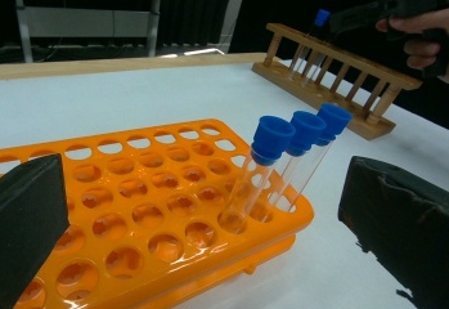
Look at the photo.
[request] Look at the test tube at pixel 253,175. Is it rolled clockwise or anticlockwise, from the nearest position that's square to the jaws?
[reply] Clockwise.
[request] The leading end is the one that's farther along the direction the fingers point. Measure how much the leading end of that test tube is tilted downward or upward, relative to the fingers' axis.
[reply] Down by 67°.
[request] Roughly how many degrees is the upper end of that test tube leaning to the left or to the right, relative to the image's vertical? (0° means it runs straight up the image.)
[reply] Right by 26°.
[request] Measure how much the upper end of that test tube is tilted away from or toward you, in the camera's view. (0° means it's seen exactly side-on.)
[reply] Toward by 41°.
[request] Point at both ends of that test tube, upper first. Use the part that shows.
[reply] 280,118 and 226,230
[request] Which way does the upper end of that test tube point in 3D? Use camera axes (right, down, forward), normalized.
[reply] (0.27, -0.75, -0.61)
